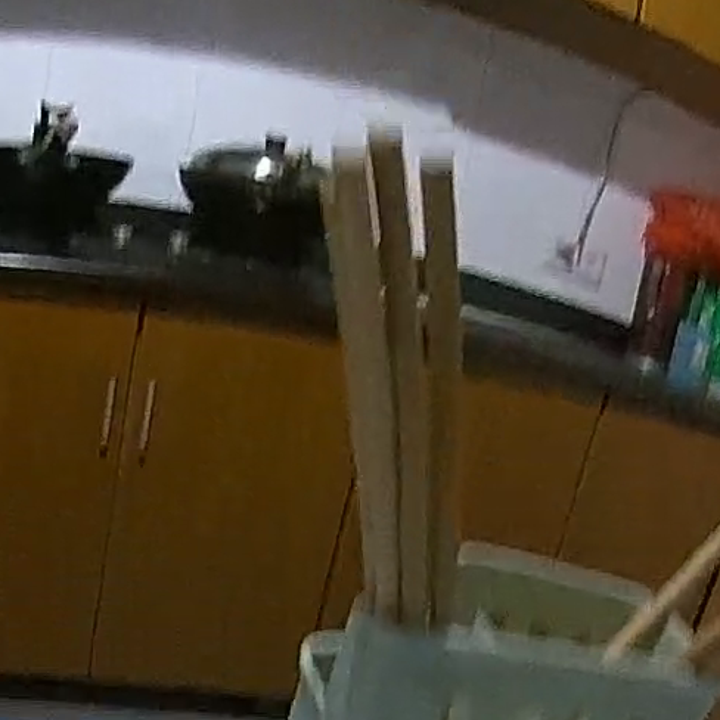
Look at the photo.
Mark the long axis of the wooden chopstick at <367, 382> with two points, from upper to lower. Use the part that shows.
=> <338, 150> and <384, 619>
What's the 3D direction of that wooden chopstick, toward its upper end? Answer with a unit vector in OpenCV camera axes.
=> [-0.07, -0.90, -0.43]
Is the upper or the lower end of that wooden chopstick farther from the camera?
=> lower
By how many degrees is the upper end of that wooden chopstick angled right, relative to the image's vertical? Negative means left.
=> -6
